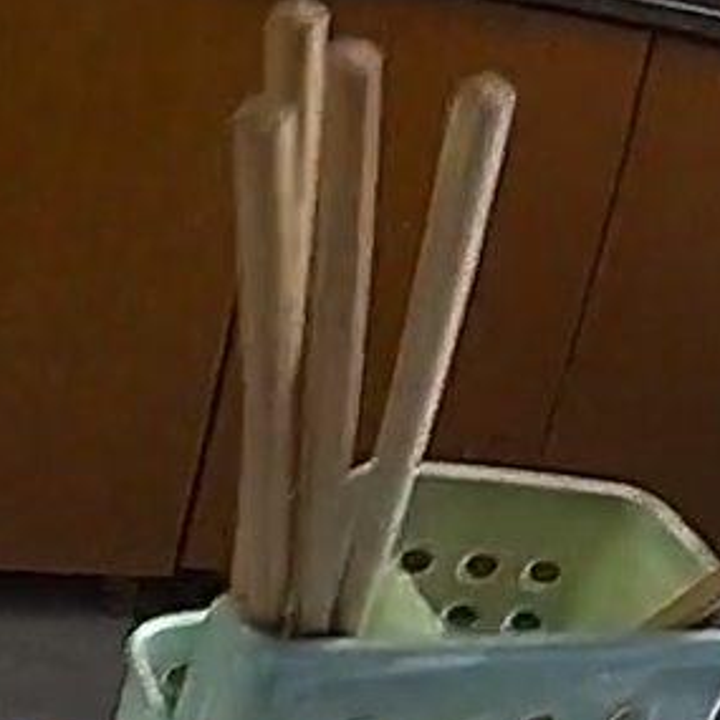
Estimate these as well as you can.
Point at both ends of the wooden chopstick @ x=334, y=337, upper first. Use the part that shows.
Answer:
x=347, y=40 and x=307, y=633
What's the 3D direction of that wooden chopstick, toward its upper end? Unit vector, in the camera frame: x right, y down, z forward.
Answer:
[0.07, -0.67, -0.74]
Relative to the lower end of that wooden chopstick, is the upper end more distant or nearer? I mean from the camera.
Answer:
nearer
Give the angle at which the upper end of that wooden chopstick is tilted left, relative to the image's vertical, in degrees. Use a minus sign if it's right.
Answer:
-4
